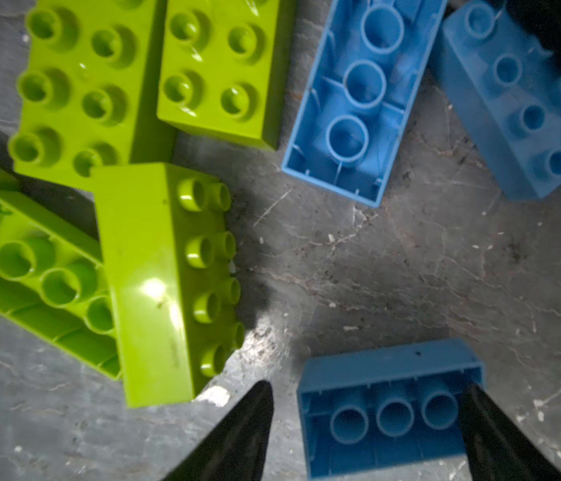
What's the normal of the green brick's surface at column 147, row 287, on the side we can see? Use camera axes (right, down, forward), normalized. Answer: x=-0.24, y=0.10, z=-0.97
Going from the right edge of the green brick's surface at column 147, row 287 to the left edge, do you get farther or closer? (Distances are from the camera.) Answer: Farther.
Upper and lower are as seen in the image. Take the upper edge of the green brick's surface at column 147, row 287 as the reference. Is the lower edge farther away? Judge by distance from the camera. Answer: Yes.
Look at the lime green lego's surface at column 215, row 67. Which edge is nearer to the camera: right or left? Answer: The right edge.
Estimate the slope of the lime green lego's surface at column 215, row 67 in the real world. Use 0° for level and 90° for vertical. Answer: 2 degrees.
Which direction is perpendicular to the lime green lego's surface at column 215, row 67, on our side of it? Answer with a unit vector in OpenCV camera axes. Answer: x=-0.20, y=0.10, z=-0.97
